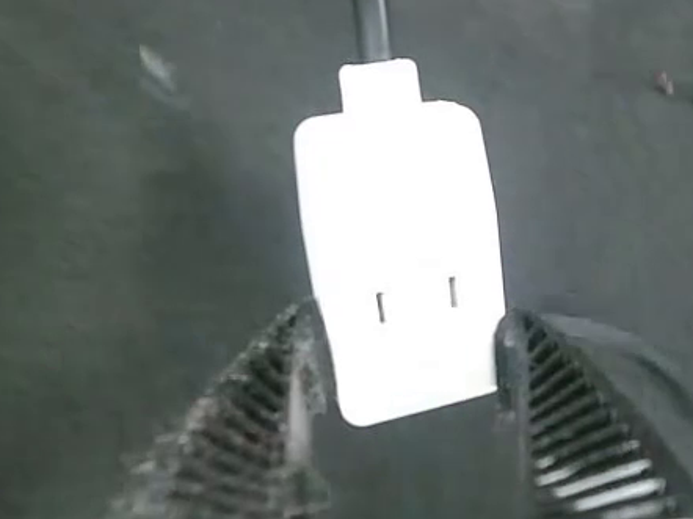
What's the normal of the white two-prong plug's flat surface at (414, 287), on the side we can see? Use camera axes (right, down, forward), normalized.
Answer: [0.10, 0.13, -0.99]
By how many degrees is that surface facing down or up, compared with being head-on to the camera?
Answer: 10 deg down
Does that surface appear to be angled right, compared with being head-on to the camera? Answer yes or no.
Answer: Yes
